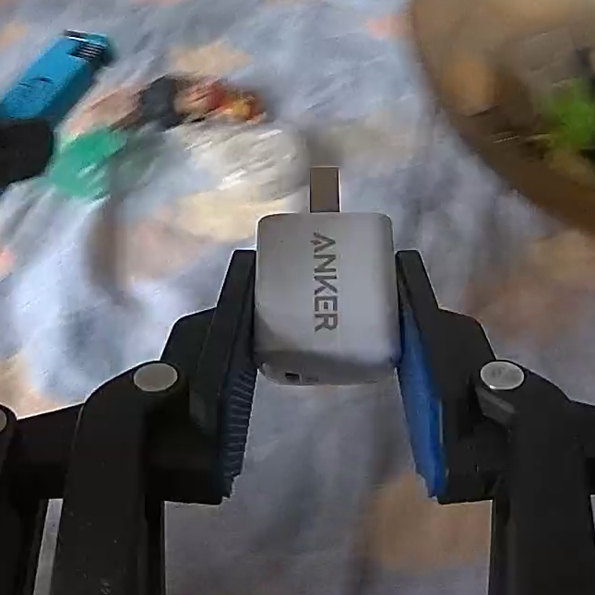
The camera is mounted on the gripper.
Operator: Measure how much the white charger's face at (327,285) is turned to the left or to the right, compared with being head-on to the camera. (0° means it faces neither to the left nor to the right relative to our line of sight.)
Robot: 3 deg left
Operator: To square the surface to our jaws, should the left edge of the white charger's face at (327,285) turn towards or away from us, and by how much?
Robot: Turn it 4 deg towards us
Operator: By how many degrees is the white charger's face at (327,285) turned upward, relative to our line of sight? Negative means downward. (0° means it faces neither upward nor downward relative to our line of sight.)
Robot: 20
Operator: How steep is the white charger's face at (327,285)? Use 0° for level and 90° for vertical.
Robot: 15 deg
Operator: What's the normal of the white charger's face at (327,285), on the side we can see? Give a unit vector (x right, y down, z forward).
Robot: (-0.09, -0.32, -0.94)
